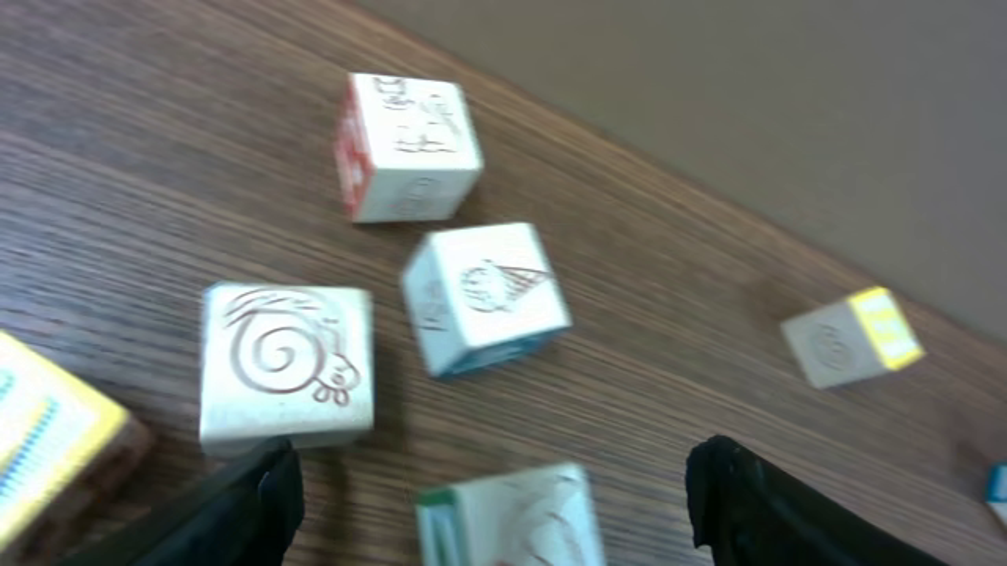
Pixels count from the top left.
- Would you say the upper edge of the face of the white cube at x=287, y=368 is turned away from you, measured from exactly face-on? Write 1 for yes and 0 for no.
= 1
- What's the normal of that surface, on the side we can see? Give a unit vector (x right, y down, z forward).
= [0.45, -0.32, -0.84]
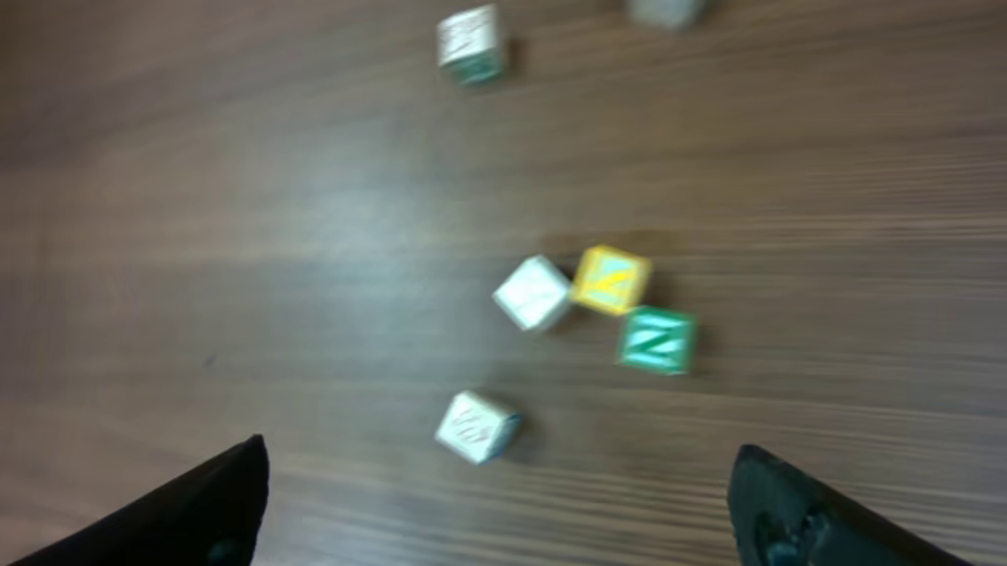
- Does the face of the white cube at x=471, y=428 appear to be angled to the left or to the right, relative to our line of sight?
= To the left
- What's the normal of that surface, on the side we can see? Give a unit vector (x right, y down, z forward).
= [-0.30, -0.14, -0.94]
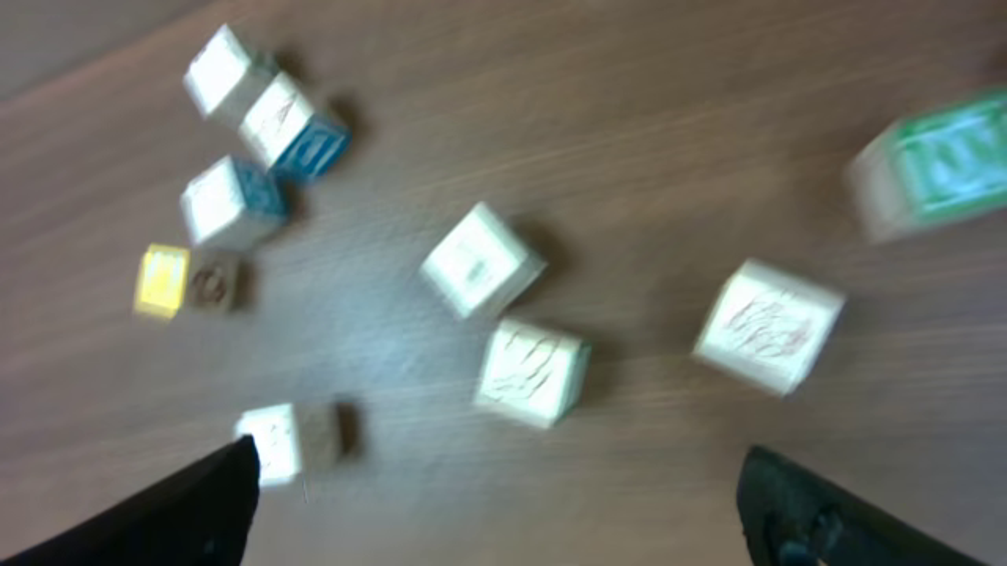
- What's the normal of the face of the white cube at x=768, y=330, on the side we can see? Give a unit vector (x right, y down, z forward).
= [-0.33, -0.03, -0.94]
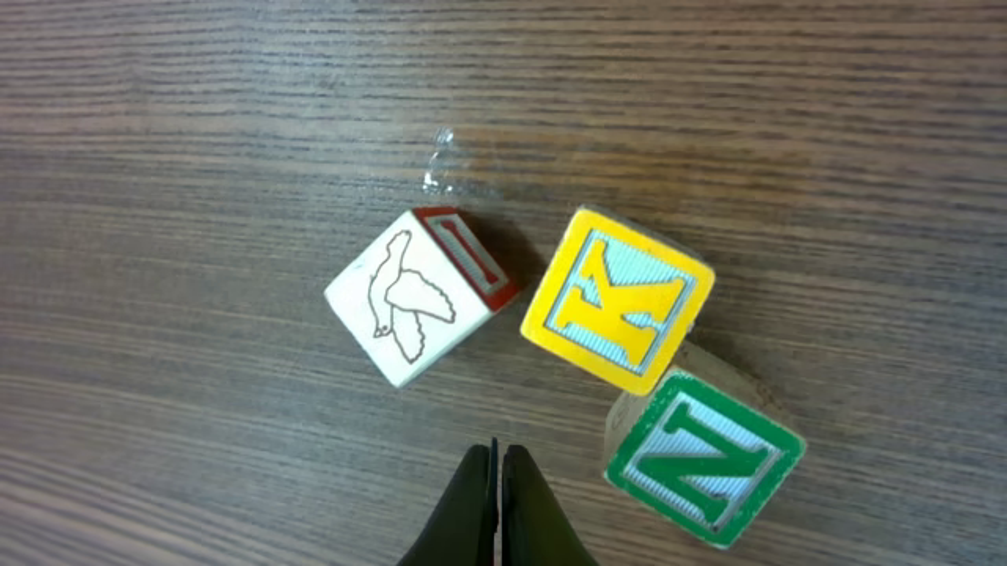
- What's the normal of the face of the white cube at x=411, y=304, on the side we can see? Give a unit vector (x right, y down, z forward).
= [-0.26, 0.16, -0.95]
